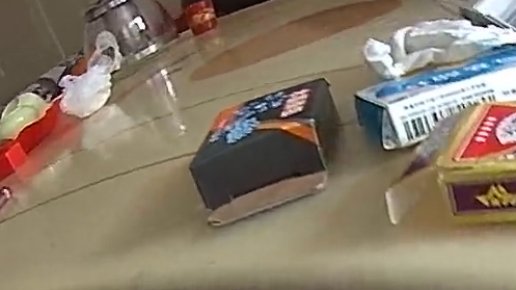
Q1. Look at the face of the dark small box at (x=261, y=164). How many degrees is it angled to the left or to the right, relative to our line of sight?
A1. left by 8°

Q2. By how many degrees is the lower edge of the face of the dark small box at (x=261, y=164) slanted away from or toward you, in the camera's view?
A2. away by 20°

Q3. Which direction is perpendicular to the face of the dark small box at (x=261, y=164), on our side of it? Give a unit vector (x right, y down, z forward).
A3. [-0.14, 0.31, -0.94]

